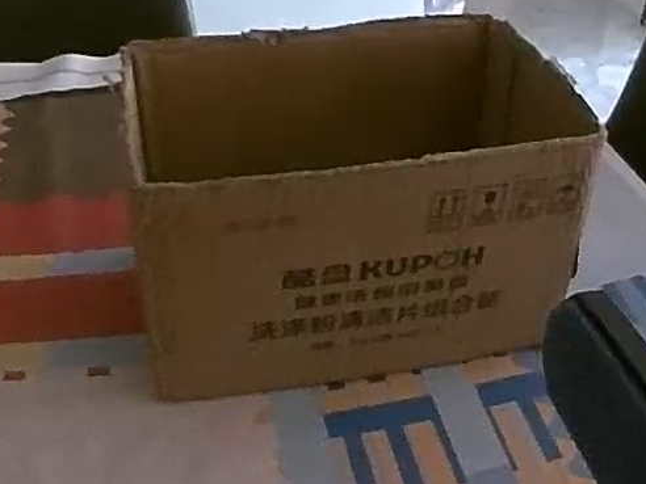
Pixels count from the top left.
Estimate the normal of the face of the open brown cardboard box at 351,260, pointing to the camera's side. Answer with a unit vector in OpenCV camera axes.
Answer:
x=0.19, y=0.65, z=-0.74
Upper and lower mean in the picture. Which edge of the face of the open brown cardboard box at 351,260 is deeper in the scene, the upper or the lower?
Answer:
Lower
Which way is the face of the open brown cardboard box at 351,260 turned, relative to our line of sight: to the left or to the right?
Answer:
Right
